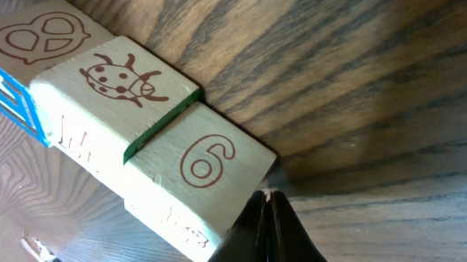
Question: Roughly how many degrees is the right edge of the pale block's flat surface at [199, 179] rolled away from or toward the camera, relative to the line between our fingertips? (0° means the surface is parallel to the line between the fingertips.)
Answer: 16° away

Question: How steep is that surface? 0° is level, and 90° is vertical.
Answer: 85°

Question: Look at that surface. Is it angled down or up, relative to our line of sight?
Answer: up

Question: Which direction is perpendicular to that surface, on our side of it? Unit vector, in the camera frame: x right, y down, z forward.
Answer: (0.19, -0.51, -0.84)

